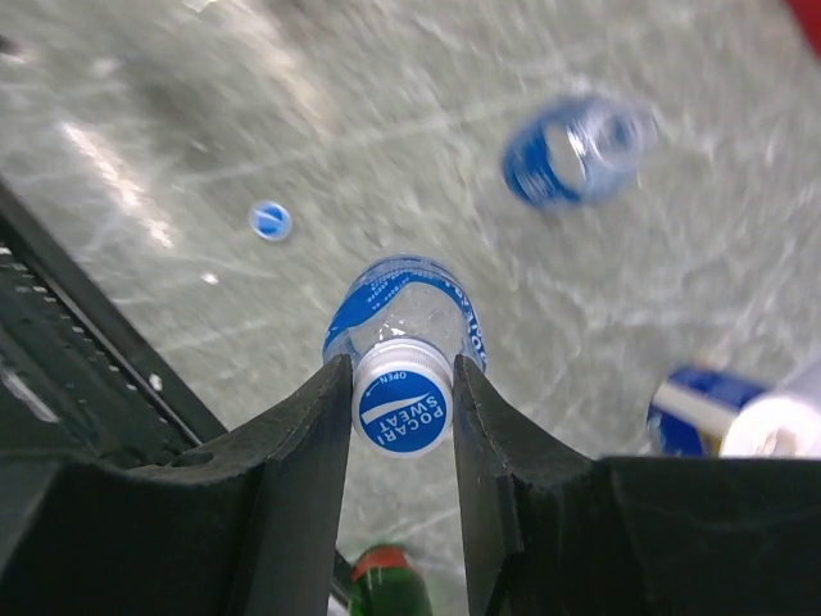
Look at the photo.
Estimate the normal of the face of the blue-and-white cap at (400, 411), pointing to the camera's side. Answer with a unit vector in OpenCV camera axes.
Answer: (-0.02, 0.35, -0.94)
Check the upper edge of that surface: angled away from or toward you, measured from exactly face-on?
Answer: toward
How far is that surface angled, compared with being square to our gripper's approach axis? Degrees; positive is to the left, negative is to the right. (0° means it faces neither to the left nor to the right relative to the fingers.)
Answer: 0
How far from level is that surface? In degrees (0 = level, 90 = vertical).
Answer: 16 deg
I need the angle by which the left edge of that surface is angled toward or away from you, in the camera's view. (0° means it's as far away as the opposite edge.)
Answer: 3 deg away
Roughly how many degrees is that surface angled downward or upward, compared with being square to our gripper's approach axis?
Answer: 30 deg up
